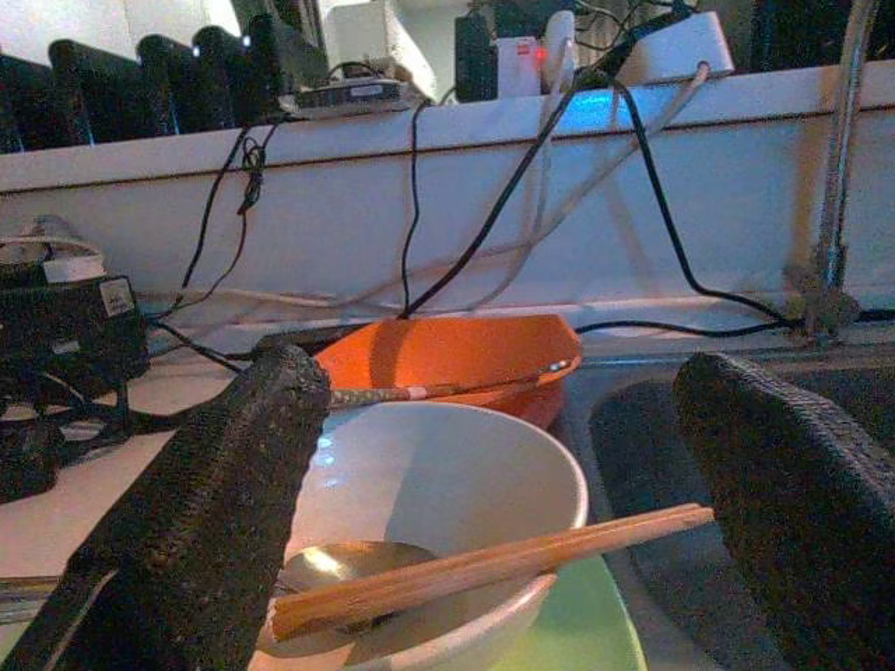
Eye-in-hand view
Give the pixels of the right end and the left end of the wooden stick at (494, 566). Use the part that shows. (711, 510) and (271, 622)
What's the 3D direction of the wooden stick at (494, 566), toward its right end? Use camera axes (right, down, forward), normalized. (0.97, -0.17, 0.17)
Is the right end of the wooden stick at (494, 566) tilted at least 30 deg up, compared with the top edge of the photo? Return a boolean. False
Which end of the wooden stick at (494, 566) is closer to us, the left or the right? Left
